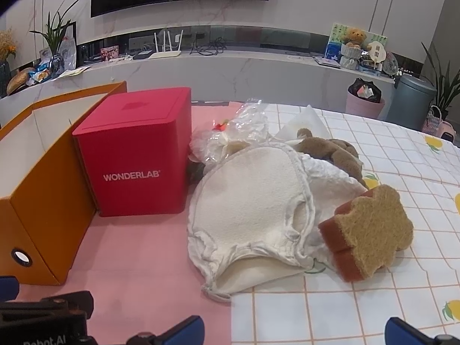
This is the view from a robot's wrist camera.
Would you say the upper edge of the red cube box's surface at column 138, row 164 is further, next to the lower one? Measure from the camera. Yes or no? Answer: no
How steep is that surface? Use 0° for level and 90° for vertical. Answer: 89°
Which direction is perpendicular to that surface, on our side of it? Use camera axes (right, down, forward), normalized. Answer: (0.02, 0.56, -0.83)
